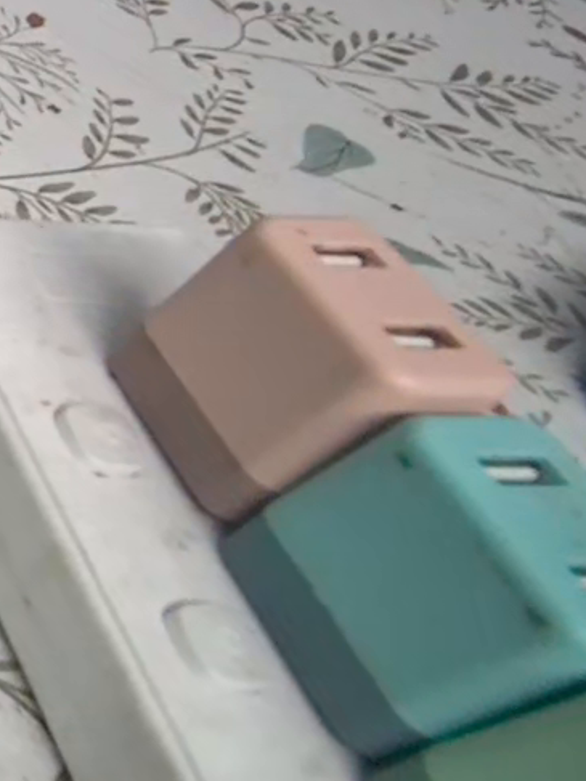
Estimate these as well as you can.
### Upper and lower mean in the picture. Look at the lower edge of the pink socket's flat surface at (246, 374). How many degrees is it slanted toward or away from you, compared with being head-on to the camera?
away by 4 degrees

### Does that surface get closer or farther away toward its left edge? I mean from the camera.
farther away

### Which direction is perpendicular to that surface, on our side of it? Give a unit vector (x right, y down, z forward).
(-0.67, 0.06, -0.74)

